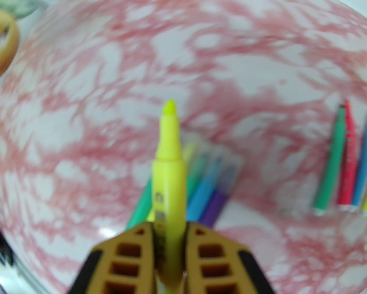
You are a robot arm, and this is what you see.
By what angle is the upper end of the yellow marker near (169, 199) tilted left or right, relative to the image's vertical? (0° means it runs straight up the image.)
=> Left by 1 deg
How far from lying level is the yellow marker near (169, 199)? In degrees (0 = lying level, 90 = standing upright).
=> 12 deg
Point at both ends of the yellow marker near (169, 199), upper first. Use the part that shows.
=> (168, 100) and (170, 293)
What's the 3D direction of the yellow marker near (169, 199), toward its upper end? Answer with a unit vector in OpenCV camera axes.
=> x=-0.01, y=-1.00, z=-0.03
